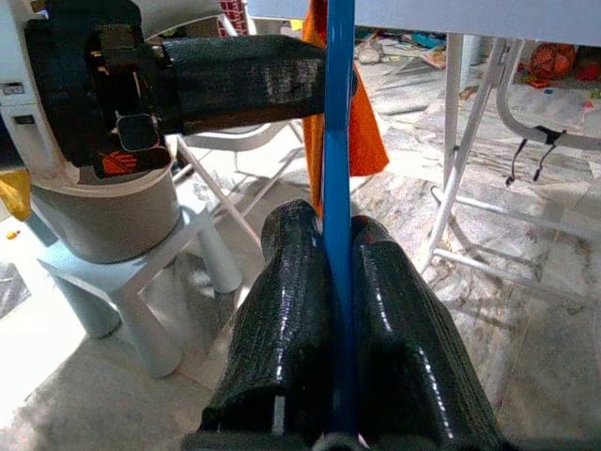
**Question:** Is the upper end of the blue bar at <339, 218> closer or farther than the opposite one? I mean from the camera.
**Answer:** Farther

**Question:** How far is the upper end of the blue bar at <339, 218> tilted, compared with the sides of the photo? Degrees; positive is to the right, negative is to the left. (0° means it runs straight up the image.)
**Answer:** -1

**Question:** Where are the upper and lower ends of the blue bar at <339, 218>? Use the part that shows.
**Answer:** <333, 0> and <344, 435>

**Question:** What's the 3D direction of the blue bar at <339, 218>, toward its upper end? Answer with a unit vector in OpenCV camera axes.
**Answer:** x=0.03, y=-0.89, z=0.45

